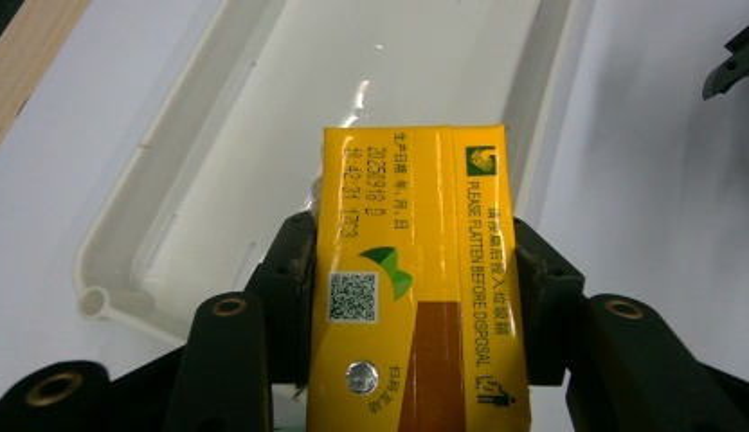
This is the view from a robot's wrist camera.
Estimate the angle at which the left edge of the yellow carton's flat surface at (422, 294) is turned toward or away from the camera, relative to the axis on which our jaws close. 1 degree away
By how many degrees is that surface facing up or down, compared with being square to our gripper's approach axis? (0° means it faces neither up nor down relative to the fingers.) 37 degrees up
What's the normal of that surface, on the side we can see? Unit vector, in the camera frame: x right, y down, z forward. (0.00, -0.33, -0.94)
